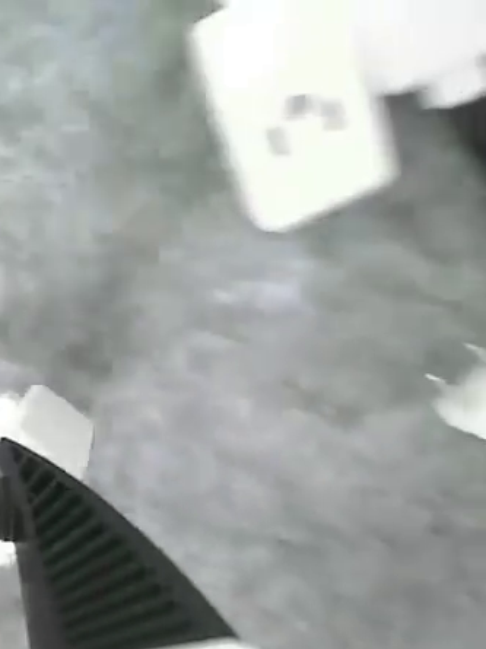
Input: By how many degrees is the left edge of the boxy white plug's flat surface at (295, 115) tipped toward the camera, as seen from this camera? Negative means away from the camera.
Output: 17
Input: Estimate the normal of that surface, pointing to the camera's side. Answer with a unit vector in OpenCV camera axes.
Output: [0.22, 0.33, -0.92]
